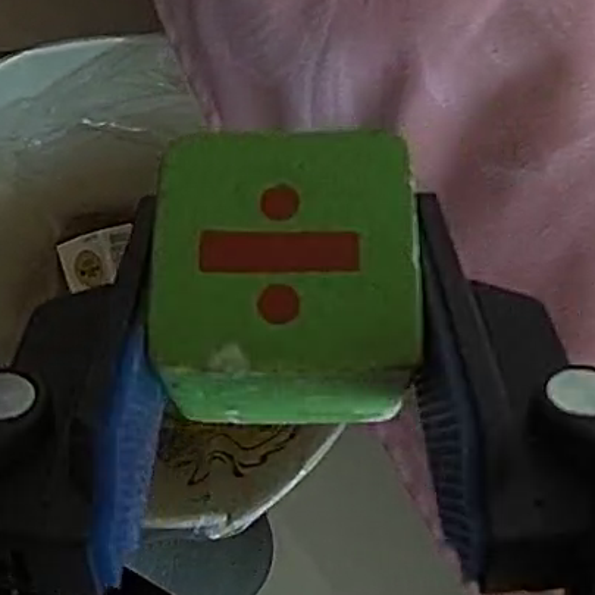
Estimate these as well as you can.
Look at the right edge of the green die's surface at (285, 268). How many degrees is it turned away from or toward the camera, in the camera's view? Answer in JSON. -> {"direction": "none", "degrees": 0}
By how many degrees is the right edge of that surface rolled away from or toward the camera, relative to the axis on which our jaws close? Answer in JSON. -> {"direction": "toward", "degrees": 1}
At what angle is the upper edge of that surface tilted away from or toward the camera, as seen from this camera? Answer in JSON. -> {"direction": "away", "degrees": 16}
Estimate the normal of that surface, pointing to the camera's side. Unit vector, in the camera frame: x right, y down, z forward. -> (0.01, -0.25, -0.97)
